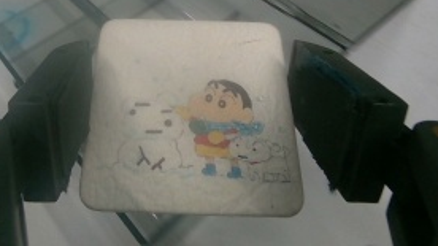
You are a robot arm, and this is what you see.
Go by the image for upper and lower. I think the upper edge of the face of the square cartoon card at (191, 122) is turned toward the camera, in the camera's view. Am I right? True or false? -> false
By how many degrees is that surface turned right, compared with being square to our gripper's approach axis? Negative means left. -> -3
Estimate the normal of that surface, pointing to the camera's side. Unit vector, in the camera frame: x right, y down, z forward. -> x=0.12, y=-0.26, z=-0.96
